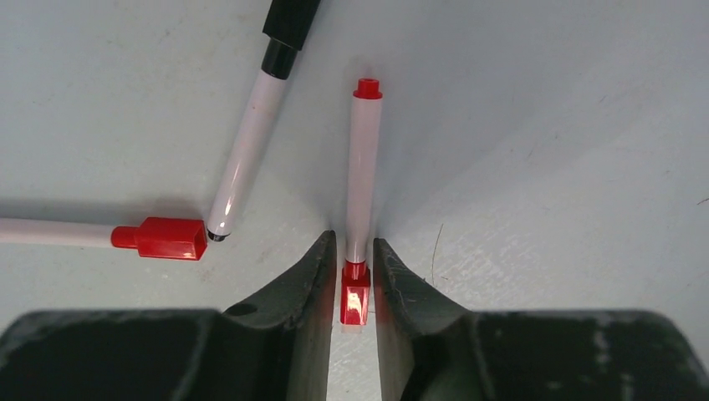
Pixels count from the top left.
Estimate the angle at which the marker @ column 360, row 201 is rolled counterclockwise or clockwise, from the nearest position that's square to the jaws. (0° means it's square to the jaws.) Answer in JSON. {"direction": "clockwise", "degrees": 3}
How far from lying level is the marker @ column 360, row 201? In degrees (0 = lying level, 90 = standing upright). 2 deg
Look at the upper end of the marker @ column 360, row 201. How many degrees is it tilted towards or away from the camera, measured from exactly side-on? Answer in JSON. {"direction": "towards", "degrees": 32}
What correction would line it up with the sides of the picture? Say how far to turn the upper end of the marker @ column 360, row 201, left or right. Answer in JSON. {"turn": "left", "degrees": 3}
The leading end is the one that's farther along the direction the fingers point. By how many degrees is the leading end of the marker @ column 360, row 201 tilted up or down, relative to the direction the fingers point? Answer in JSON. {"direction": "up", "degrees": 68}
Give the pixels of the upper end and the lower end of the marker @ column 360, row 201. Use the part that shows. column 367, row 78 and column 352, row 325
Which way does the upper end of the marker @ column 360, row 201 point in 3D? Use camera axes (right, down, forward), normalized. (0.05, -0.88, -0.48)
